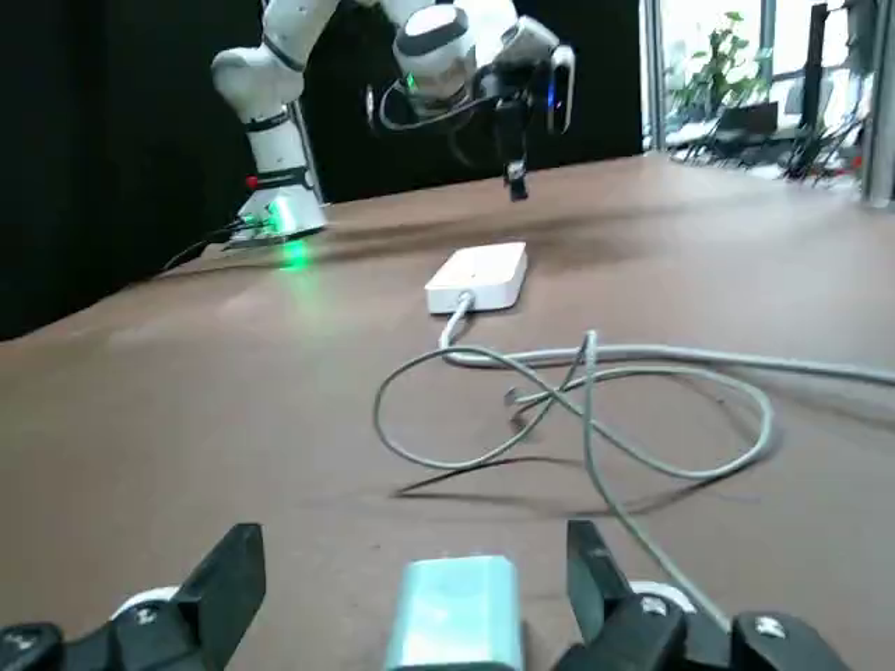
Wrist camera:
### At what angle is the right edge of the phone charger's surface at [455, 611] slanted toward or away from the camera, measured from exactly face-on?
Toward by 11°.

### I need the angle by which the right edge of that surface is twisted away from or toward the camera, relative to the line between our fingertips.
Toward by 8°.

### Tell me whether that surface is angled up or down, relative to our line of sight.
Up.

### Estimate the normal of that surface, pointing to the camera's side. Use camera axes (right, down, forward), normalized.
[-0.15, -0.92, -0.37]

